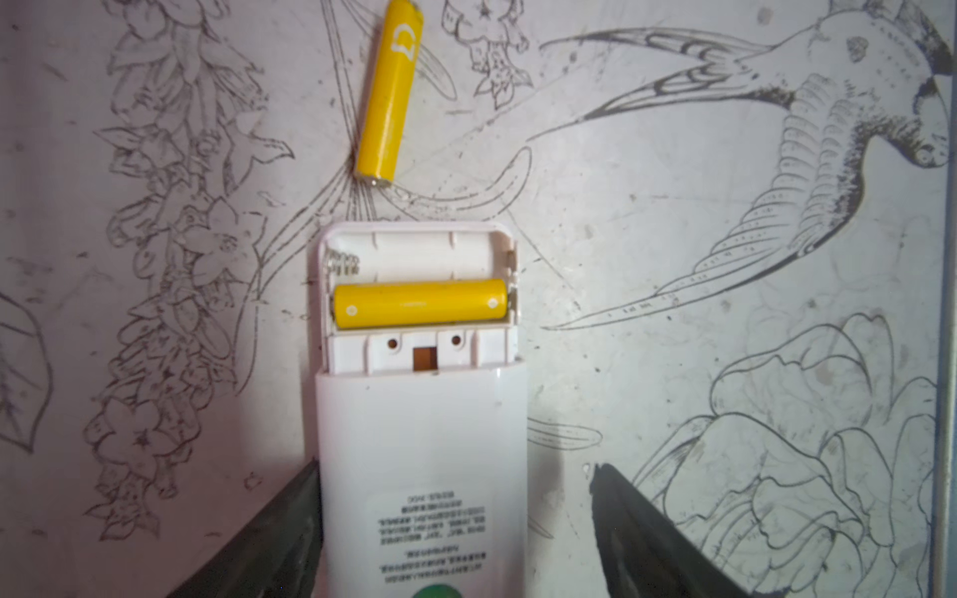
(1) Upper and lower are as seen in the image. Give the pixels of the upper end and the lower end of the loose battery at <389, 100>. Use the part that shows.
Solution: <409, 0> and <373, 183>
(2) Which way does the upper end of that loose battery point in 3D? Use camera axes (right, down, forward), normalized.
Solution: x=0.23, y=-0.97, z=-0.05
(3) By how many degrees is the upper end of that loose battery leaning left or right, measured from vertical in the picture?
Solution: Right by 11 degrees.
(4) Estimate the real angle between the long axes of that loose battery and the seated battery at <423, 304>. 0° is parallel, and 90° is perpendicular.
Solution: 74 degrees.
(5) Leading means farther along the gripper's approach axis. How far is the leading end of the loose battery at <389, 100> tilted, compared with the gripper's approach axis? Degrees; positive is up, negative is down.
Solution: 66
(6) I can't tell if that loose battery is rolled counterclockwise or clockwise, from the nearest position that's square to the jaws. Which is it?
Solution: Clockwise.
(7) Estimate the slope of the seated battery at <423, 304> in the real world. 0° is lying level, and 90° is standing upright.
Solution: 1 degree.
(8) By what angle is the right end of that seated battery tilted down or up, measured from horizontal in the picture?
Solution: Up by 4 degrees.
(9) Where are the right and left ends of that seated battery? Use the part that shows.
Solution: <508, 298> and <332, 310>
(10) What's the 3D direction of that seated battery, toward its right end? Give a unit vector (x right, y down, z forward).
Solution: x=0.98, y=-0.06, z=0.20
